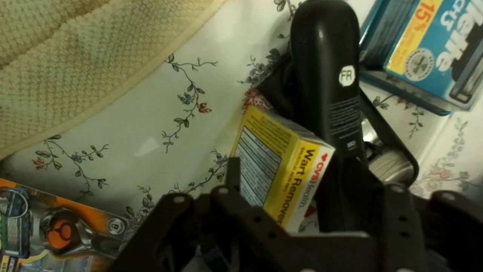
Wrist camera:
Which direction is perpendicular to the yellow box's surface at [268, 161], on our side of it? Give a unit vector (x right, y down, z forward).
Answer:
x=-0.87, y=-0.18, z=-0.46
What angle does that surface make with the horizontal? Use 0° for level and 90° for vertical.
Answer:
71°
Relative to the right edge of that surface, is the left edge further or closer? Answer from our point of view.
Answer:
further
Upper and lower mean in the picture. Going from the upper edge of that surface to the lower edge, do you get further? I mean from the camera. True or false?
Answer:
false
